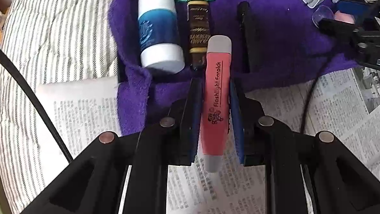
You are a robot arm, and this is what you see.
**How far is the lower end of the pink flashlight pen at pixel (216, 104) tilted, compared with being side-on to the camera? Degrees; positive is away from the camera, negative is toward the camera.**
-3

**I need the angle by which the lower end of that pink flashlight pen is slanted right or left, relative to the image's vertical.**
4 deg left

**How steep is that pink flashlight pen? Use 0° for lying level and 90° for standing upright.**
8 deg

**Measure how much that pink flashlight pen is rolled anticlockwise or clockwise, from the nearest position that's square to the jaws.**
5 deg clockwise

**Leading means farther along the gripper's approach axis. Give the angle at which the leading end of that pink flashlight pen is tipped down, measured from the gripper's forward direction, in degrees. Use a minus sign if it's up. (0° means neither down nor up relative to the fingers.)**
-51

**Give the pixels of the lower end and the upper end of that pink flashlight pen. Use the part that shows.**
(211, 172) and (220, 35)

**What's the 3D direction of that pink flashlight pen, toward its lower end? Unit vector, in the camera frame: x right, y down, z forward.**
x=-0.09, y=1.00, z=-0.03

